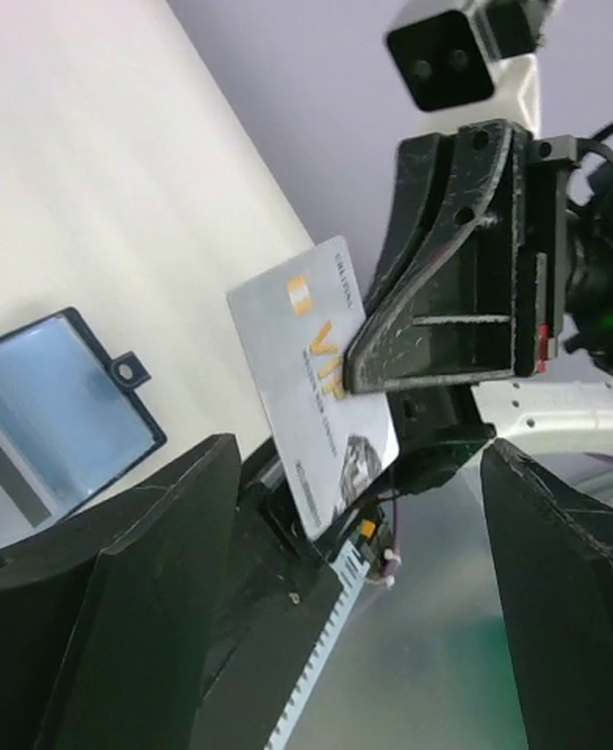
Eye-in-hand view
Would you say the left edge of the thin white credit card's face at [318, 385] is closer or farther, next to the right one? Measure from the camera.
Closer
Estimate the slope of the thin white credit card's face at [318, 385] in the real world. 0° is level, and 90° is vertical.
29°
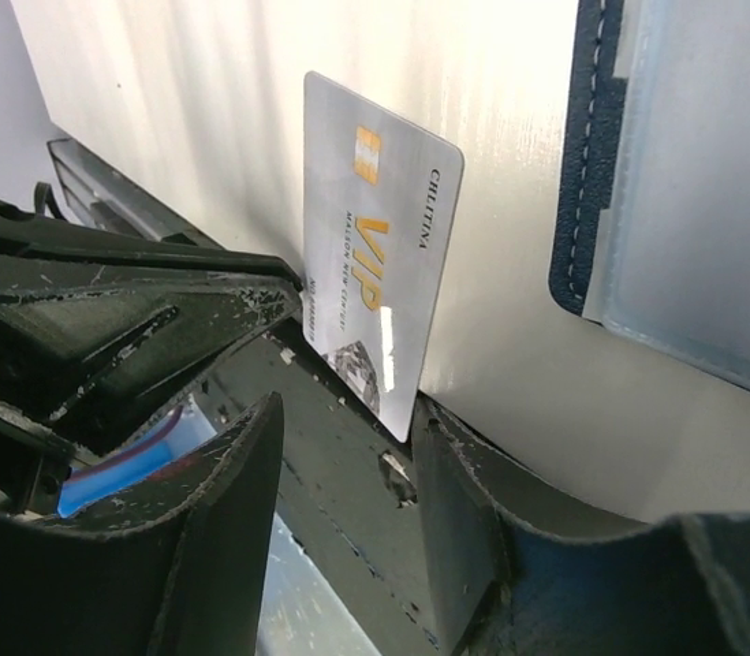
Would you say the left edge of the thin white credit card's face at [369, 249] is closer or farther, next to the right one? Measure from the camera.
Farther
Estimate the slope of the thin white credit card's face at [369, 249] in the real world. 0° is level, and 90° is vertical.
2°
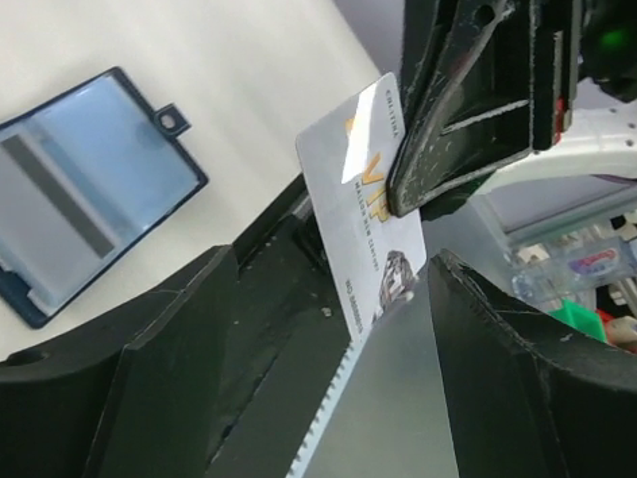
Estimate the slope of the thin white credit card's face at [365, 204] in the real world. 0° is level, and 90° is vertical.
31°
